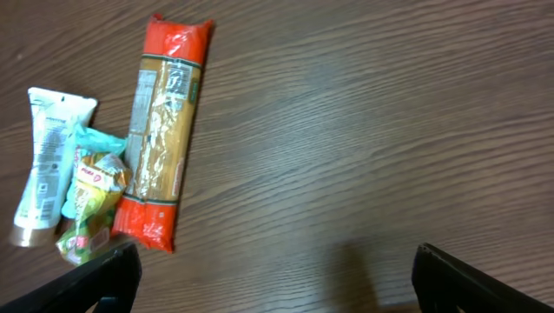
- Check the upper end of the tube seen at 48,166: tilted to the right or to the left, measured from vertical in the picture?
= right
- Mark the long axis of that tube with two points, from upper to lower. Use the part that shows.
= 63,91 and 33,246
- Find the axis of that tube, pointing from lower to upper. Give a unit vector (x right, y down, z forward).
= (0.16, -0.99, 0.03)
